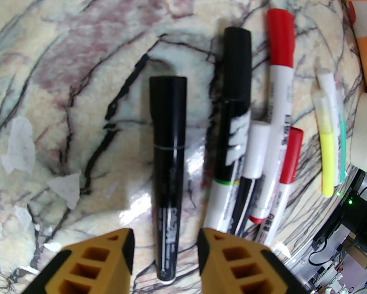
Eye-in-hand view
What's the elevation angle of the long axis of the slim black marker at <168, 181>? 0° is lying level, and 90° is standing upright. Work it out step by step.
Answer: Ends: upper <170, 76>; lower <166, 283>
Axis, lower to upper (right, down, forward): x=0.04, y=-0.95, z=-0.30
Up: x=0.30, y=0.31, z=-0.90
Result: 1°
